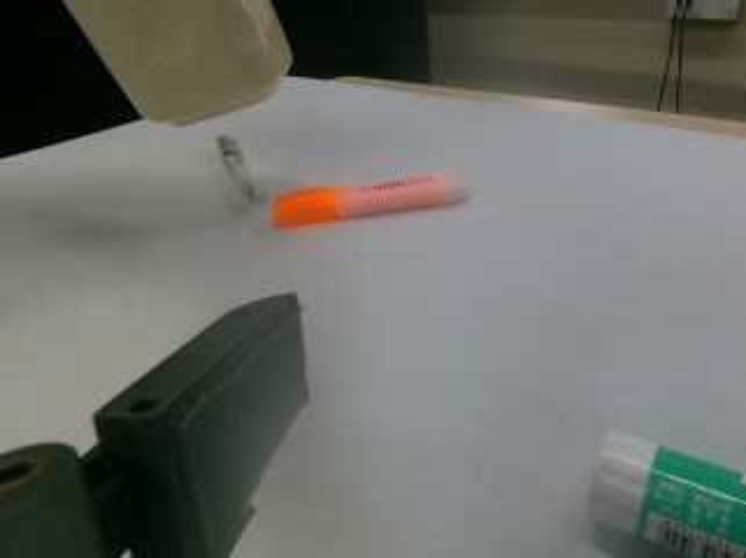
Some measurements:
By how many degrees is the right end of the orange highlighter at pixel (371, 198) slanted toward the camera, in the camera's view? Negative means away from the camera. 6
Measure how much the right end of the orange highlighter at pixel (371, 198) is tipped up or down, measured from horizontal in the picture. 8 degrees up
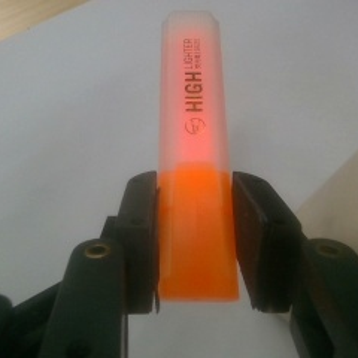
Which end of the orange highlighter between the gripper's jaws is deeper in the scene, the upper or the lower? The upper end
